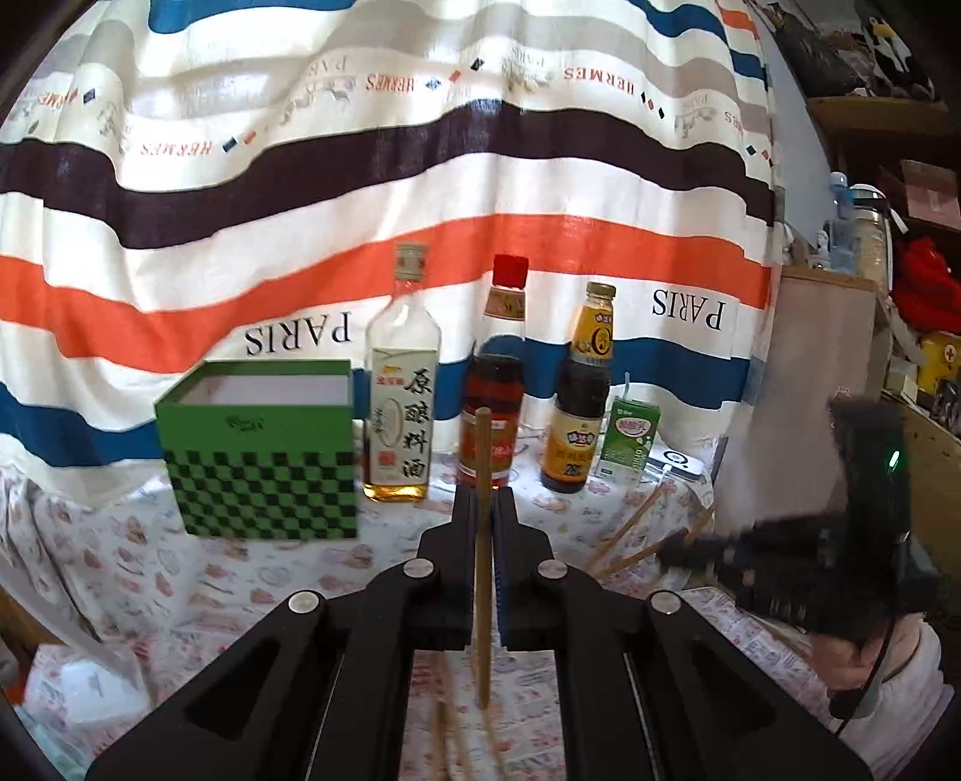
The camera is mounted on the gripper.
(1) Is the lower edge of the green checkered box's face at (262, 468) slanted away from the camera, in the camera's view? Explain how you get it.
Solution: Normal (right, down, forward): x=0.33, y=0.33, z=-0.88
Result: yes
